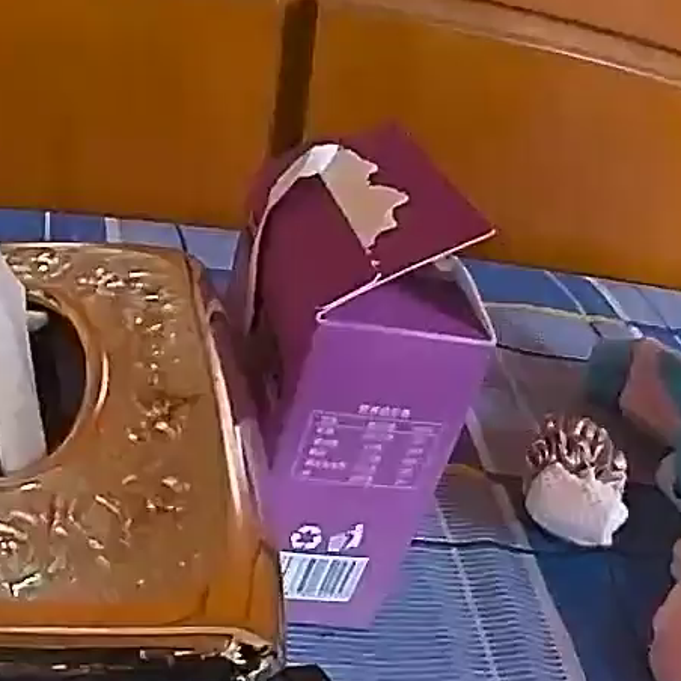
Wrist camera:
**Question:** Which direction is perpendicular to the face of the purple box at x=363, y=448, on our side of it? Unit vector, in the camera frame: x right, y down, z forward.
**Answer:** [0.28, 0.50, -0.82]

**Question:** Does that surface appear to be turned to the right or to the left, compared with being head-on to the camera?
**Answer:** Right.

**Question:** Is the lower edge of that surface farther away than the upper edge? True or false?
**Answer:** True.

